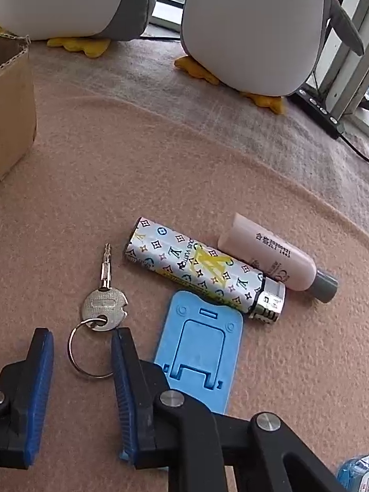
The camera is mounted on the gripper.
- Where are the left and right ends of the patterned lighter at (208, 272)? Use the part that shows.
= (131, 235) and (282, 309)
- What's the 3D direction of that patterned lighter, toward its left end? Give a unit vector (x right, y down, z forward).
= x=-0.90, y=-0.42, z=-0.09
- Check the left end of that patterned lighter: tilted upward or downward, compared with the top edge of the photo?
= up
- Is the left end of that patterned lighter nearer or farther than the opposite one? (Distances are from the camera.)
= nearer
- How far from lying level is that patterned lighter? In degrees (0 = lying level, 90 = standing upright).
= 0°
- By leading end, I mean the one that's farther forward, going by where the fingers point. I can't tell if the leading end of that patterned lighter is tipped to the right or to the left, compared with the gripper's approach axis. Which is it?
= left
